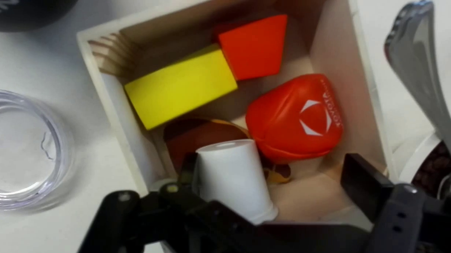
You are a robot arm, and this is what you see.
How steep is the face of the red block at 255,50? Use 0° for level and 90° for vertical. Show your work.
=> Normal (right, down, forward): [0.16, 0.26, -0.95]
Up: [0.11, 0.14, -0.98]
Result: 8°
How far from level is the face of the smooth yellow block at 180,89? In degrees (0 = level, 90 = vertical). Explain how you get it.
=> Normal (right, down, forward): [0.11, 0.13, -0.99]
Up: [0.11, 0.14, -0.98]
Result: 1°
